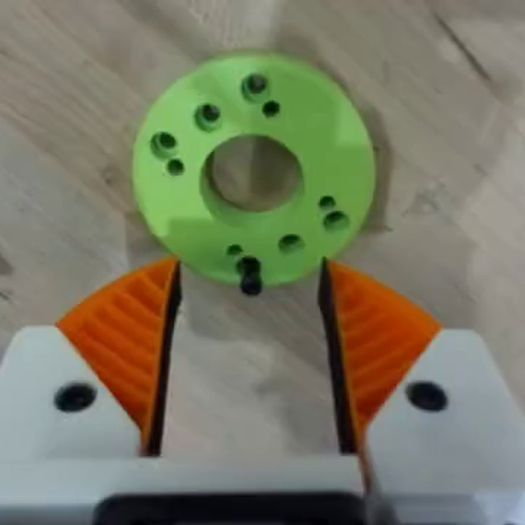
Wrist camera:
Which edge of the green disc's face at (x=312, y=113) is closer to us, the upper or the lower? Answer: upper
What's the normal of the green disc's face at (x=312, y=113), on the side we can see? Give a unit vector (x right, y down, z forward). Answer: x=-0.04, y=0.51, z=-0.86
